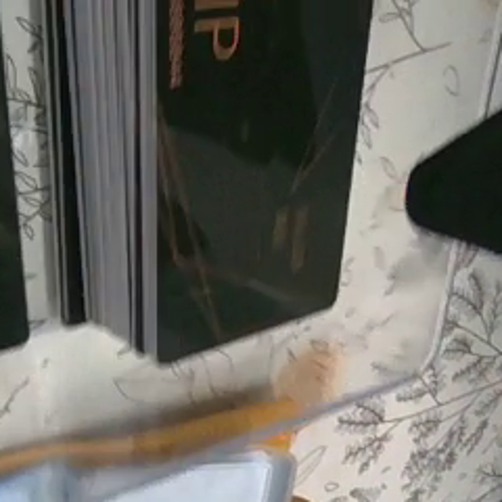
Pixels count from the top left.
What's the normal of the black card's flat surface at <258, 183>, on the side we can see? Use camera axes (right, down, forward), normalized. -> (0.65, 0.30, -0.70)
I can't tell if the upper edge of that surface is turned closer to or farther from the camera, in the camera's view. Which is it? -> Closer
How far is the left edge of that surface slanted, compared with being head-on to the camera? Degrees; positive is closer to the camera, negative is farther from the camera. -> 42
